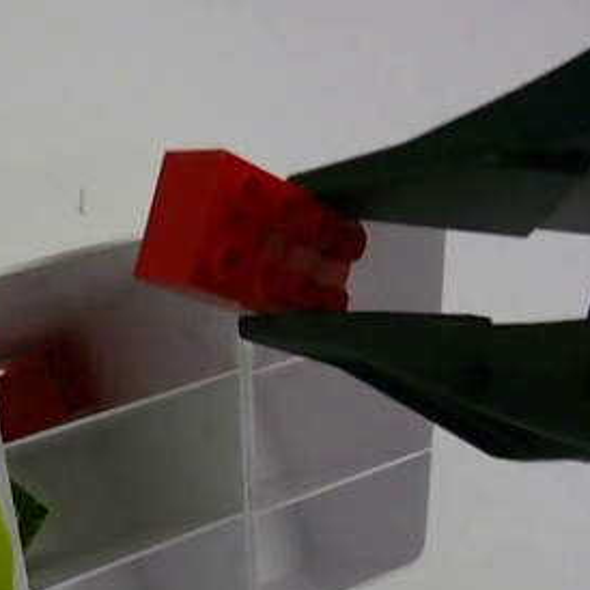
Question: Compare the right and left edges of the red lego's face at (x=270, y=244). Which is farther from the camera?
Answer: the right edge

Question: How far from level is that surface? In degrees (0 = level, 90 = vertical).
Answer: 29 degrees

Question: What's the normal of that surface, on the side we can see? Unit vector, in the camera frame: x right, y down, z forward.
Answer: (0.75, 0.17, -0.64)

